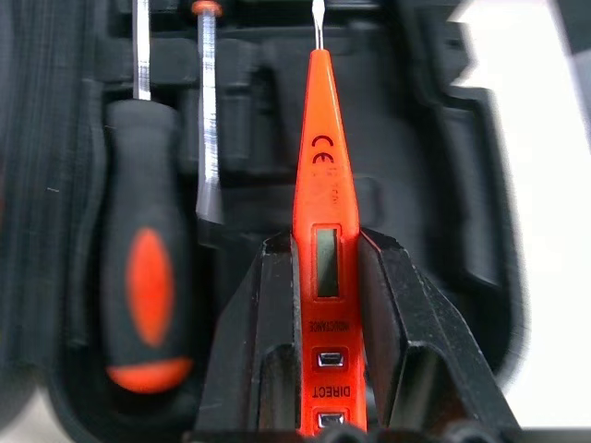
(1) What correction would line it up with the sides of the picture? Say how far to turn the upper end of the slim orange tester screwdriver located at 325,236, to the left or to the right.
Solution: turn it 2 deg right
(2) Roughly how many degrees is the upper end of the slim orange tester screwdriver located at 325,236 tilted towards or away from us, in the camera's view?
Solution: 7 deg away
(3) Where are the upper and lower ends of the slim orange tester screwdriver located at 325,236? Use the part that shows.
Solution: 318,45 and 333,435
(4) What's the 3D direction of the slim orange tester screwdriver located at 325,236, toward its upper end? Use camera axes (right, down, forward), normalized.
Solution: [-0.03, -0.99, 0.14]
